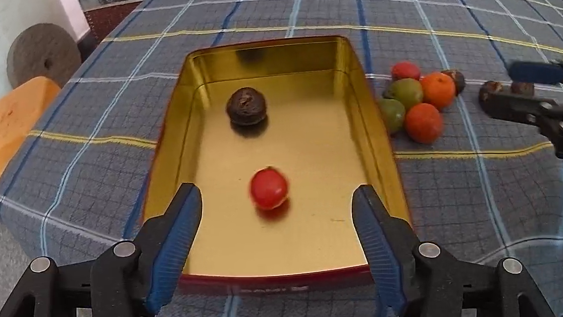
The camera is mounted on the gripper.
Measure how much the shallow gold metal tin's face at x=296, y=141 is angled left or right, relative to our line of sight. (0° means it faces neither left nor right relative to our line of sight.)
3 degrees left
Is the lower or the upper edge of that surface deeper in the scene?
upper
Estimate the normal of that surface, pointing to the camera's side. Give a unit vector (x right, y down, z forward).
[-0.08, -0.58, -0.81]
